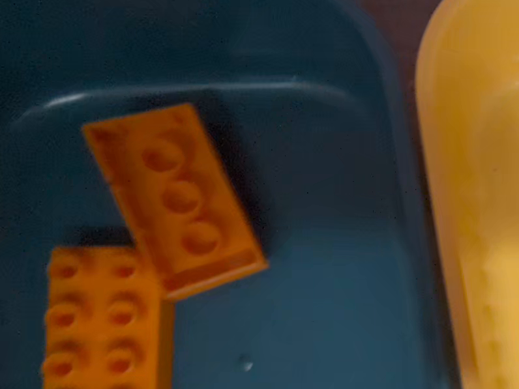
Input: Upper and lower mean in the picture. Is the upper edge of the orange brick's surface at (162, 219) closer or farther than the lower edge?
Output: Farther
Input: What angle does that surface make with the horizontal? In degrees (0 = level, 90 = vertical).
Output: 7°
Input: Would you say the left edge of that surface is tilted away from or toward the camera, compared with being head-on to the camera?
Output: Away
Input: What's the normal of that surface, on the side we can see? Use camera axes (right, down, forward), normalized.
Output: [-0.27, -0.25, -0.93]
